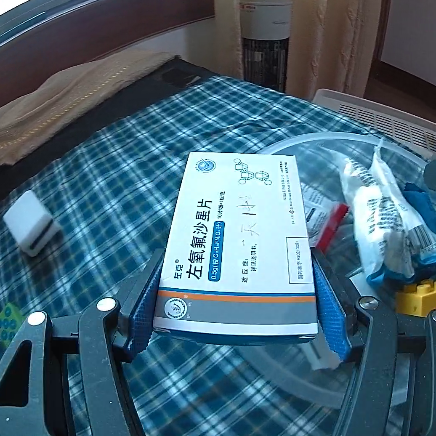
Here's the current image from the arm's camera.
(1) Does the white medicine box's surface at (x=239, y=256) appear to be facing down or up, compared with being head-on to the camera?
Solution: up
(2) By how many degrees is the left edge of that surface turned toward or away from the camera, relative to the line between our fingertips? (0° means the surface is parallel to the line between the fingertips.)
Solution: 1° toward
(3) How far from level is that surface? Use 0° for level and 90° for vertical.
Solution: 4°
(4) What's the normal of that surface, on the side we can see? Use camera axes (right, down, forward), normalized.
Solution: x=-0.03, y=-0.57, z=-0.82
